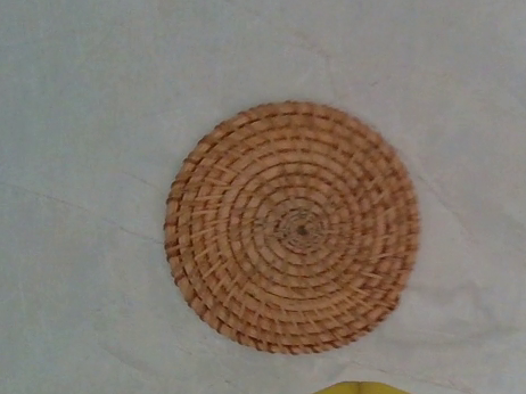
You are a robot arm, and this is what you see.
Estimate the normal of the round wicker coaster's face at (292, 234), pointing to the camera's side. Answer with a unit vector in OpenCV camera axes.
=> [-0.05, -0.07, -1.00]
